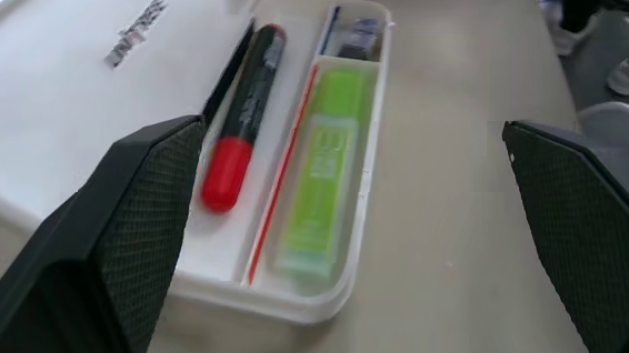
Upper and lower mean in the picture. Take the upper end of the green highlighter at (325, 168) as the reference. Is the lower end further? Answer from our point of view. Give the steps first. Ends: lower (307, 276); upper (341, 67)
Axis, upper to lower (right, down, forward): x=-0.15, y=0.83, z=-0.54
Result: no
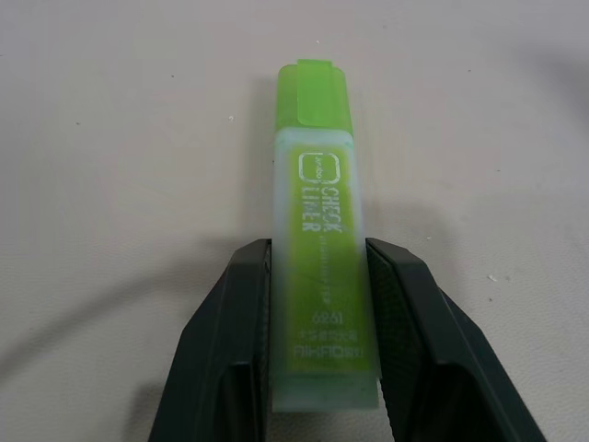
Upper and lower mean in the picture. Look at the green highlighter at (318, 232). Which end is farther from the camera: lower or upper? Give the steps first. Ends: upper (311, 59); lower (326, 411)
Axis, lower to upper (right, down, forward): x=0.00, y=-0.85, z=0.52
Result: upper
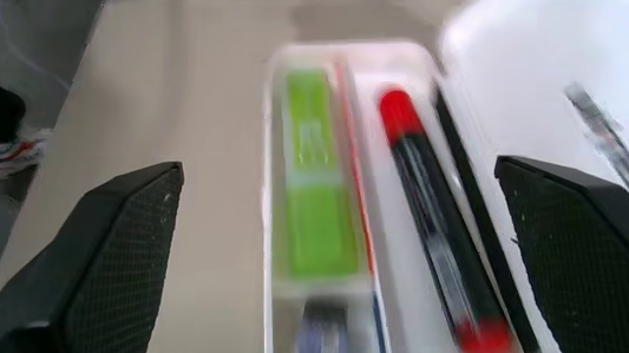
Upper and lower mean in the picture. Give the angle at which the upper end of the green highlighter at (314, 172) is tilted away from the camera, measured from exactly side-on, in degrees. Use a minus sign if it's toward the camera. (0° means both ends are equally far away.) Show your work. Ends: upper (302, 70); lower (327, 278)
Axis, lower to upper (right, down, forward): x=-0.09, y=-0.80, z=0.59
Result: 39
